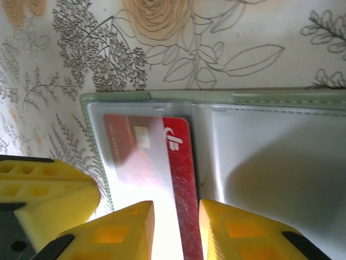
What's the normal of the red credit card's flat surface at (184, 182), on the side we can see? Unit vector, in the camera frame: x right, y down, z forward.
[-0.63, 0.32, -0.71]
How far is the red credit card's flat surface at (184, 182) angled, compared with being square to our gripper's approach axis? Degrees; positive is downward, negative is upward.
-1
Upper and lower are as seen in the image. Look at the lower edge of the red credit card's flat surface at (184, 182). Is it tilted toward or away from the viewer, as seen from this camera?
Away from the viewer
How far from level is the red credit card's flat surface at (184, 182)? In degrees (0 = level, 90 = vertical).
2°
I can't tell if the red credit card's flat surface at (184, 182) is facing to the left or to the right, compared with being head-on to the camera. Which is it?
To the left
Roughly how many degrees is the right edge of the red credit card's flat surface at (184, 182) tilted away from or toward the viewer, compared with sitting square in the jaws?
39° toward the viewer
